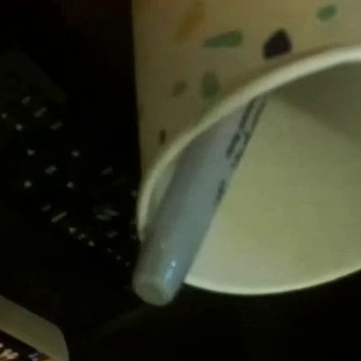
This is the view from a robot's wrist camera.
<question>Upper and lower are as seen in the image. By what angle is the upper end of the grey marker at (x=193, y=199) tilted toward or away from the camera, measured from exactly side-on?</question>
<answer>away by 11°</answer>
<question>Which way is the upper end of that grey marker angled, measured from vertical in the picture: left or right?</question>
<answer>right</answer>
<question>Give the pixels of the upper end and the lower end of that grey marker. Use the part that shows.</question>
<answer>(x=248, y=90) and (x=143, y=300)</answer>
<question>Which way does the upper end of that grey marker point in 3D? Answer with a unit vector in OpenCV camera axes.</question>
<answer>(0.44, -0.88, 0.20)</answer>
